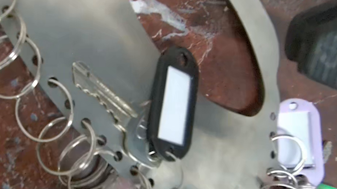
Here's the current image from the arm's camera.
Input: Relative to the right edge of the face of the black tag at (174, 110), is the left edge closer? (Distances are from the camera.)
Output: Yes
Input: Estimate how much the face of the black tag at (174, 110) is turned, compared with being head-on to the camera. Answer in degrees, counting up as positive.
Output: 3
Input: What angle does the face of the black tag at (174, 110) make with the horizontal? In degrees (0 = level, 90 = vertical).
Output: 4°
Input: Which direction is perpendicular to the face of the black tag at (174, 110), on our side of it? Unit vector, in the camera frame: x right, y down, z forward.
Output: x=0.63, y=-0.09, z=-0.77
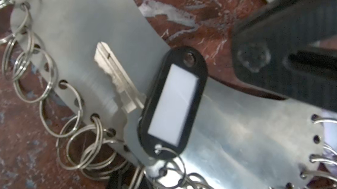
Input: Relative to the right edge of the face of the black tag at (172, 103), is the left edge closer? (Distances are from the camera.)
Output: Yes
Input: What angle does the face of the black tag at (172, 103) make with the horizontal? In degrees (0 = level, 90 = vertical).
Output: 5°
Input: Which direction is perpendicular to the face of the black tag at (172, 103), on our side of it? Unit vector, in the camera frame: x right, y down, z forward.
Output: x=0.34, y=0.03, z=-0.94
